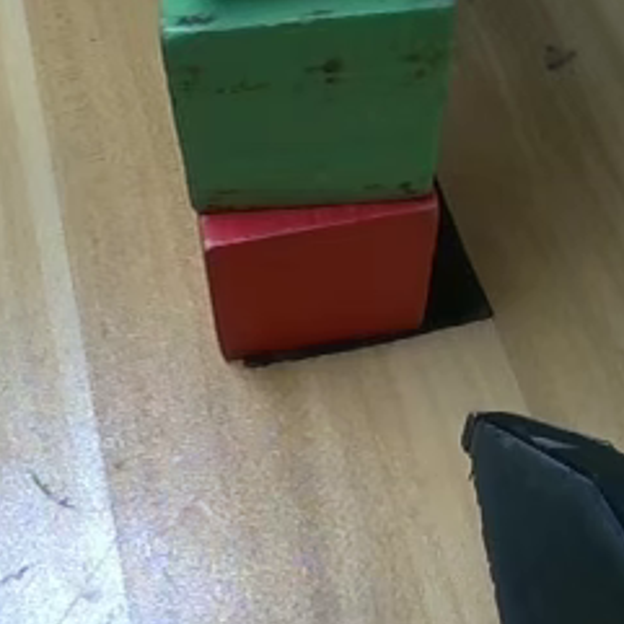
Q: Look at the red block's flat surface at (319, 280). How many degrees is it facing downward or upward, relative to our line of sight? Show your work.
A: Normal (right, down, forward): [0.18, 0.81, -0.55]
Result: downward by 54 deg
